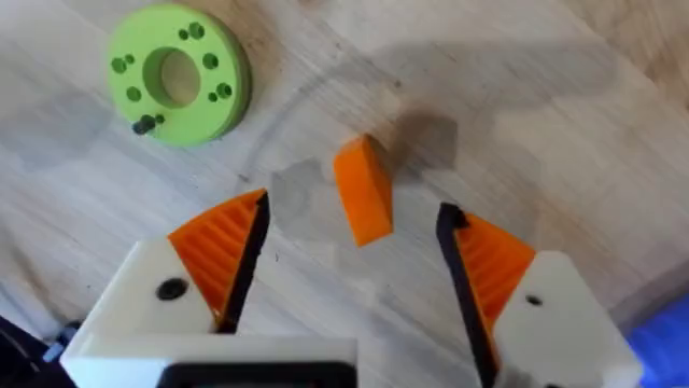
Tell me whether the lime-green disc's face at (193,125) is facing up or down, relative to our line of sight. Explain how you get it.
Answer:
Normal (right, down, forward): [-0.10, 0.29, -0.95]
Result: Down
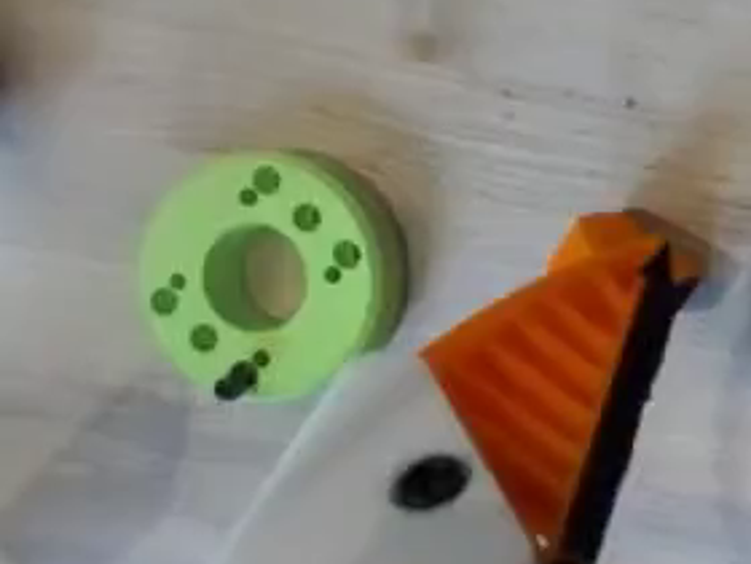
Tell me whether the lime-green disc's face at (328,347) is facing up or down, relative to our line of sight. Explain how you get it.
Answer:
Normal (right, down, forward): [-0.49, 0.09, -0.87]
Result: Down
